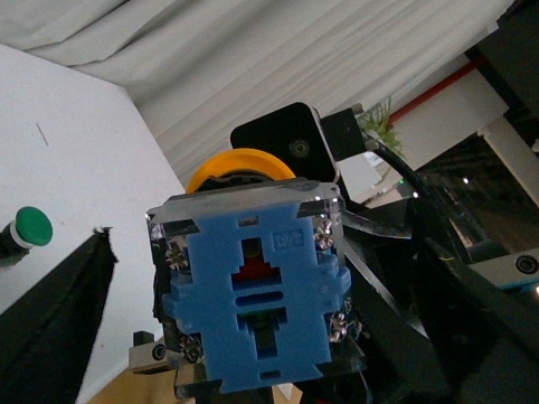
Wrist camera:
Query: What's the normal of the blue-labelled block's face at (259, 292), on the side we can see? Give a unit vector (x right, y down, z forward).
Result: (0.15, 0.25, -0.96)
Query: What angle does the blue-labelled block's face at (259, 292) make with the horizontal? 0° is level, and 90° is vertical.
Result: 79 deg
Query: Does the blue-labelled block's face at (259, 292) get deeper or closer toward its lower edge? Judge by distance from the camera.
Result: deeper
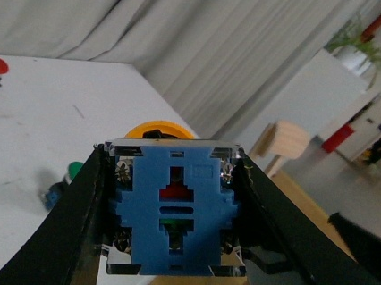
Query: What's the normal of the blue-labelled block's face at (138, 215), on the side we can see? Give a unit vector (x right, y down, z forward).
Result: (0.16, 0.09, -0.98)
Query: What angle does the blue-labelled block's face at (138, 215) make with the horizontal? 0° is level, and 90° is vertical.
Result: 64 deg
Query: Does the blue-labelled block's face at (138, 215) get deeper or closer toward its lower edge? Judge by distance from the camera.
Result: deeper
